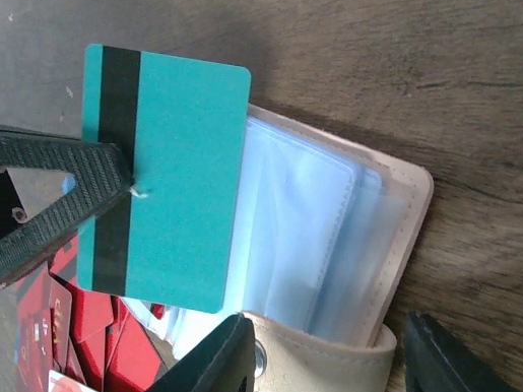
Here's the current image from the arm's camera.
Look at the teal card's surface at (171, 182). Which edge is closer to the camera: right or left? Right.
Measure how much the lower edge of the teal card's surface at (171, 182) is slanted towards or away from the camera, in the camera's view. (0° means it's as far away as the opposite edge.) 6 degrees away.
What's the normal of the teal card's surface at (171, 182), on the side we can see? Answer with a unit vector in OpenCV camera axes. (-0.22, 0.12, -0.97)
